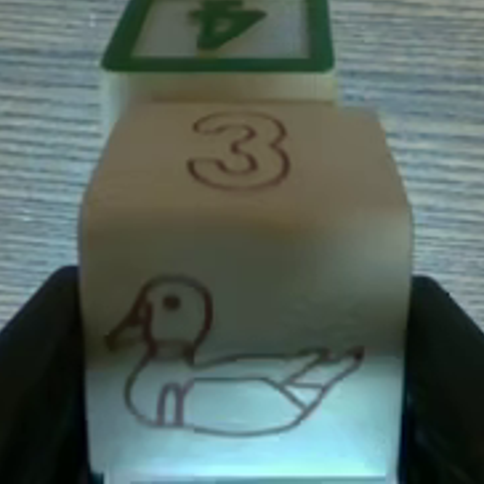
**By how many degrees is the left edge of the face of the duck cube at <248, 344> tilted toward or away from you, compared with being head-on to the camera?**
0°.

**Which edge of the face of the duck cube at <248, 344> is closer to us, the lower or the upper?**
Upper.

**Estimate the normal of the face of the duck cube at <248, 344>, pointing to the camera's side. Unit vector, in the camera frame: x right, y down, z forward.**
(-0.01, 0.43, -0.90)

